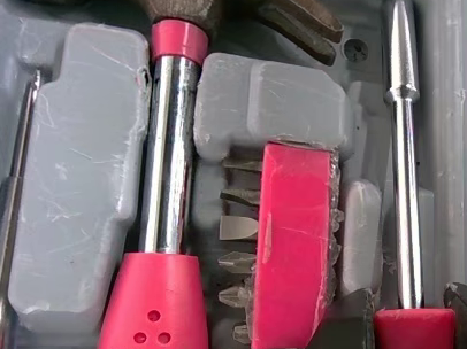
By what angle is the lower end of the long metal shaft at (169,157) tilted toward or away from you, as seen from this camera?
17° toward
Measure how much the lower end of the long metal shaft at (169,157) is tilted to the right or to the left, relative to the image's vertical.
5° left
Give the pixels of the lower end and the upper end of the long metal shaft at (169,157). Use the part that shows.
(162,253) and (178,56)
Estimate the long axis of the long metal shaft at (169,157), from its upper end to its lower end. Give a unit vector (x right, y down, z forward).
[-0.08, 0.96, -0.27]
